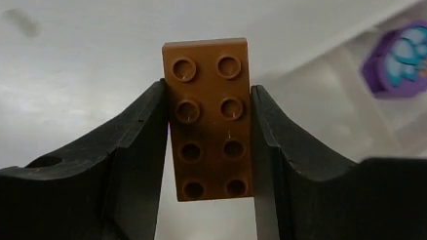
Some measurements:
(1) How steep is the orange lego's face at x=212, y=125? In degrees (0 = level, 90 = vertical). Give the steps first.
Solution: Normal (right, down, forward): x=0.03, y=0.24, z=-0.97
Up: x=0.06, y=0.01, z=-1.00
Result: 13°
